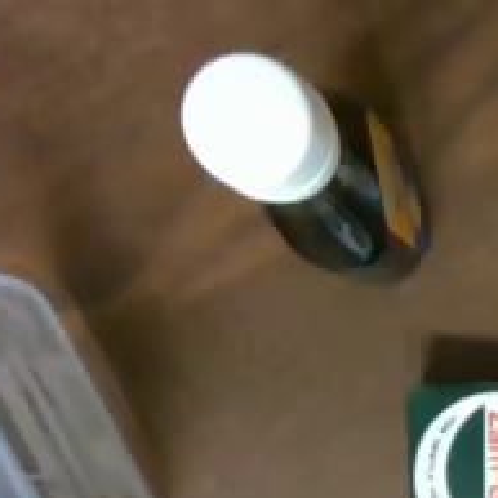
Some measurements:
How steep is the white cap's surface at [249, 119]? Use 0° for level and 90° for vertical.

3 degrees

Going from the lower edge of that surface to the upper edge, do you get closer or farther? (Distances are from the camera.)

farther

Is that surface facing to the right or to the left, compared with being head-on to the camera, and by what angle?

to the left by 21 degrees

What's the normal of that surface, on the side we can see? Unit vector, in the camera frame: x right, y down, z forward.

[-0.35, -0.09, -0.93]

